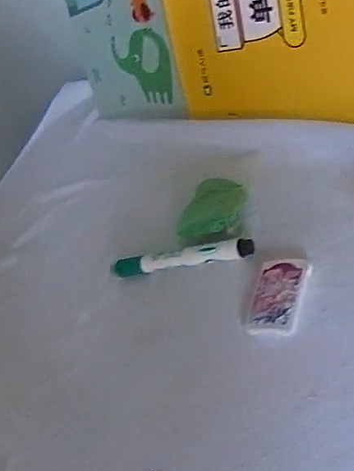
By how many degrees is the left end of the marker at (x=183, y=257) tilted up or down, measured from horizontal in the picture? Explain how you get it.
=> Ends: left (x=112, y=270); right (x=255, y=246)
Result: 10° down
